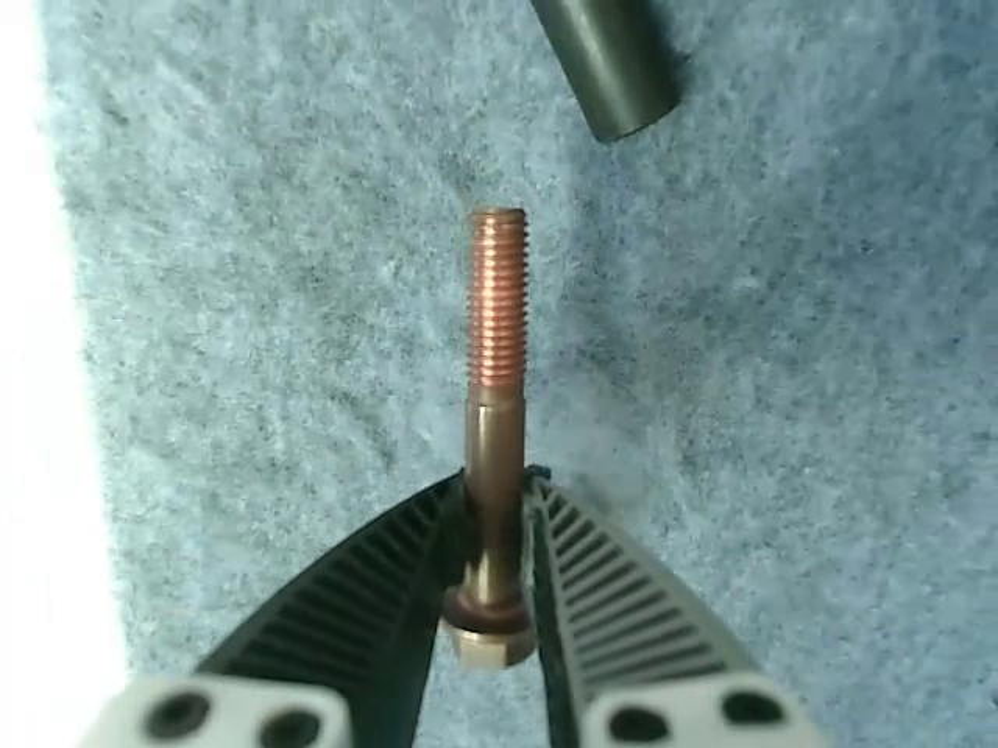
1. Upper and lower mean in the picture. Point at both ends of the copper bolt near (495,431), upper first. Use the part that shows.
(499,209) and (490,666)
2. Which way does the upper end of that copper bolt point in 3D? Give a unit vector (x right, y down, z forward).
[0.02, -0.98, -0.18]
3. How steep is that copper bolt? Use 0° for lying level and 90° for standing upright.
16 degrees
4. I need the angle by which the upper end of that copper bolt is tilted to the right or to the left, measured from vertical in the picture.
right by 1 degree
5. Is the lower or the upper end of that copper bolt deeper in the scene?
lower
